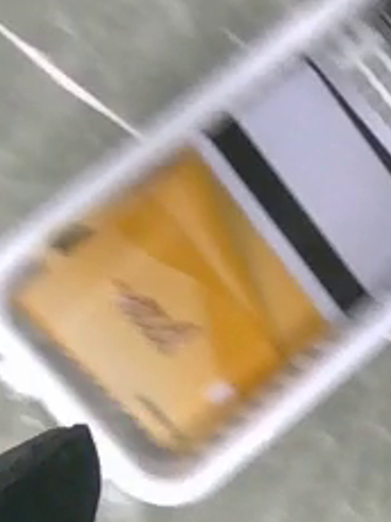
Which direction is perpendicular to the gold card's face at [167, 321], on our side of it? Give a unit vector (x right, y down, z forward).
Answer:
x=0.27, y=0.19, z=-0.94
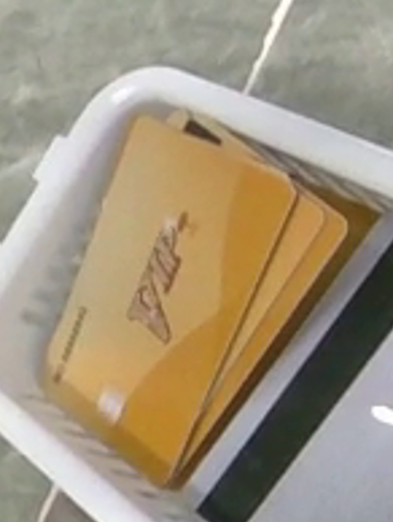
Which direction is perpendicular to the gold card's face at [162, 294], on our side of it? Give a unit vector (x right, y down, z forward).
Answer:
x=-0.67, y=-0.03, z=-0.74
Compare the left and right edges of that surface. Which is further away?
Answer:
the left edge
